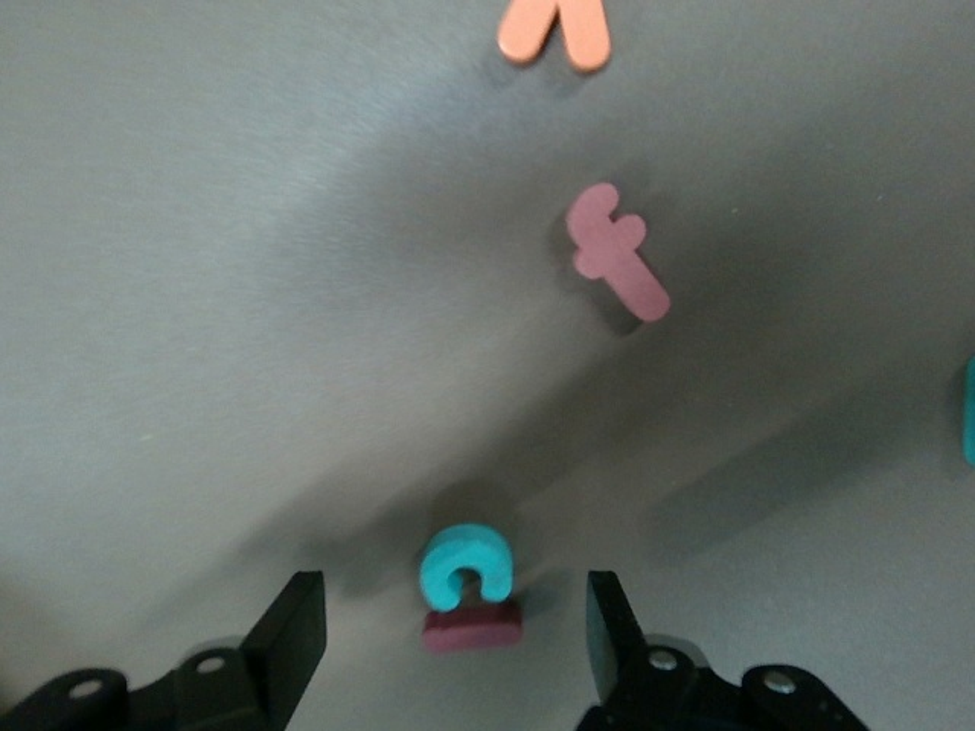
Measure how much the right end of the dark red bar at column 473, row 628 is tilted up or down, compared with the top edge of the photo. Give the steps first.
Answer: Ends: right column 523, row 620; left column 422, row 636
Result: up by 9 degrees
